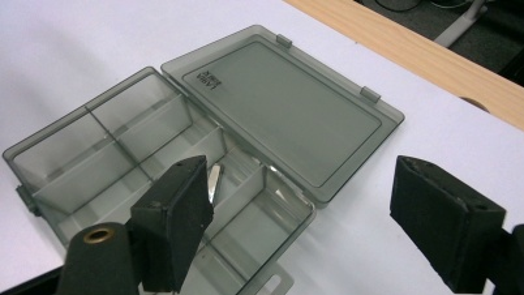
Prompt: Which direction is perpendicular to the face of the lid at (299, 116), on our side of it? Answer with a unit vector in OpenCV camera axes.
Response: [-0.01, -0.52, -0.86]

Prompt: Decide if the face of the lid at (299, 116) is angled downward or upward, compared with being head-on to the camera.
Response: upward

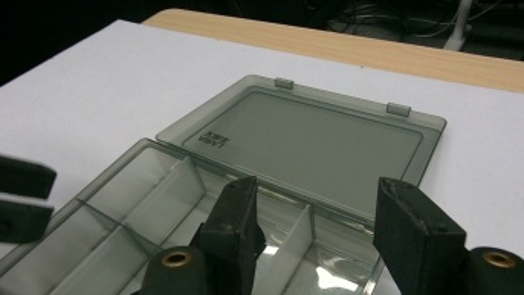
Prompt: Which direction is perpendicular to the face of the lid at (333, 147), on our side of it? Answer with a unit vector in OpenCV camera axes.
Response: [-0.17, -0.71, -0.68]

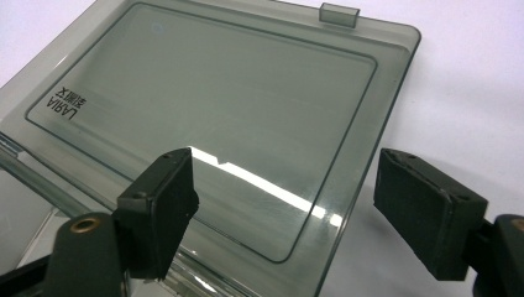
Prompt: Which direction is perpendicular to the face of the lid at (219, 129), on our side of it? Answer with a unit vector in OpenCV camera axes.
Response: [-0.22, -0.32, -0.92]

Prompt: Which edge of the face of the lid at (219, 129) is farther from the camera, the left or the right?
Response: the left edge

